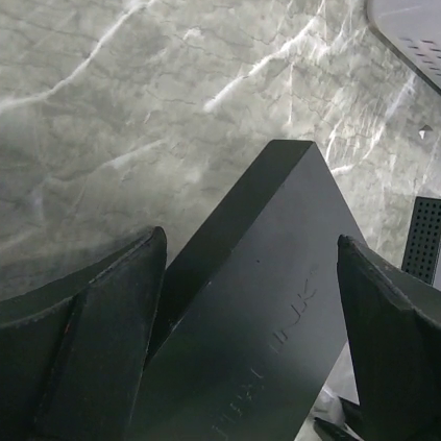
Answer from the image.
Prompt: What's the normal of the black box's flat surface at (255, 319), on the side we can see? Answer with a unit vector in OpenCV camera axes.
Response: [0.59, 0.12, -0.80]

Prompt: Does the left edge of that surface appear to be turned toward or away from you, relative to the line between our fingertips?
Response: Toward me

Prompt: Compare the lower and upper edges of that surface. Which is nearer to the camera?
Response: The upper edge

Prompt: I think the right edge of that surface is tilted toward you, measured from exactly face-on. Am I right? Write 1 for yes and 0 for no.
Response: 0

